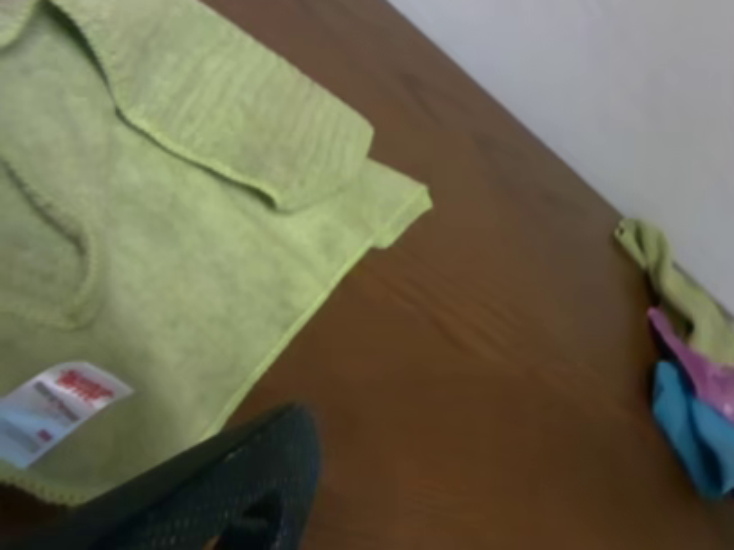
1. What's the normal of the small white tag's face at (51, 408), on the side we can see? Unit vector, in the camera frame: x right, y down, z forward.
(0.65, -0.42, -0.63)
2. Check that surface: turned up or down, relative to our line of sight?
Up.
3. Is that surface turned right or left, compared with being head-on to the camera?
Right.
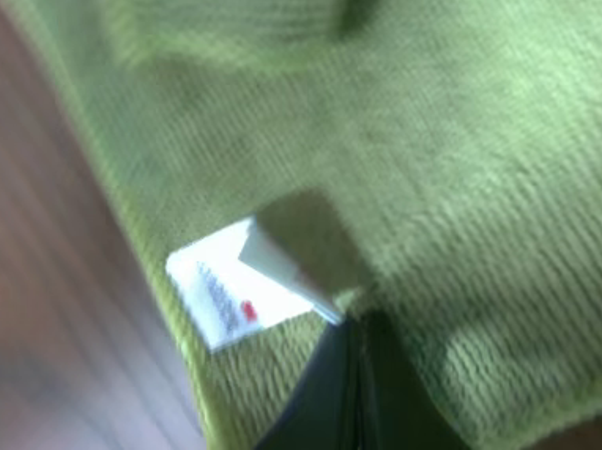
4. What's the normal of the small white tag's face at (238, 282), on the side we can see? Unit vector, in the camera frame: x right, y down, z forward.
(-0.41, 0.20, -0.89)
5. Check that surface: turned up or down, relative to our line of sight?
Down.
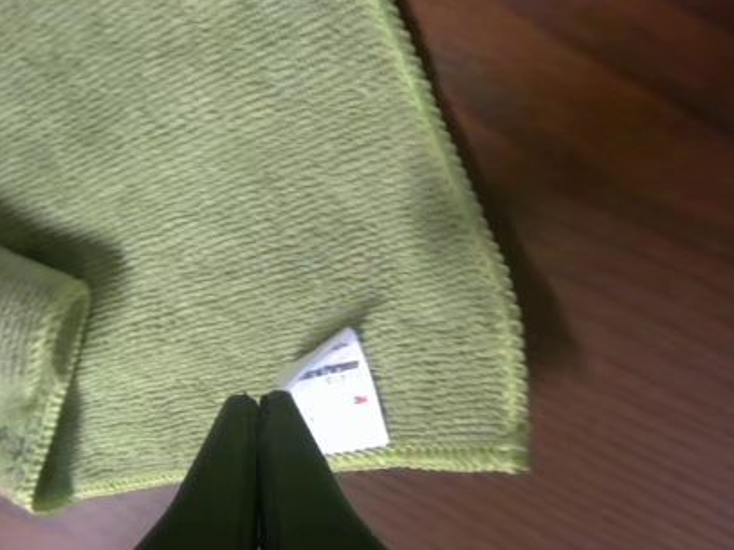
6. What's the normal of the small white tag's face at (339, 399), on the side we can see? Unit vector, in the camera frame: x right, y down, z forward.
(-0.13, 0.28, -0.95)
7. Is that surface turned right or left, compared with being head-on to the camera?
Left.
